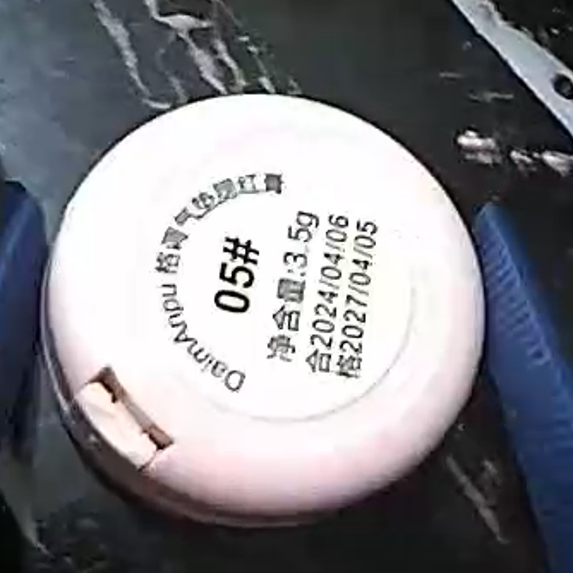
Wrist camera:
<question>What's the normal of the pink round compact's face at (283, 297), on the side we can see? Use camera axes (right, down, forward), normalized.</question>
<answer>(0.21, -0.29, -0.93)</answer>
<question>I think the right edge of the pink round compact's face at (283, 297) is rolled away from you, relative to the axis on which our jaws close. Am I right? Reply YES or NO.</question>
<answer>YES</answer>
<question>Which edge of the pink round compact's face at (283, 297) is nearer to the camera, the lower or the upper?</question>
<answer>the lower edge</answer>
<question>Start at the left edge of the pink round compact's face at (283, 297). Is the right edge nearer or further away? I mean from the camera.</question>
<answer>further away</answer>
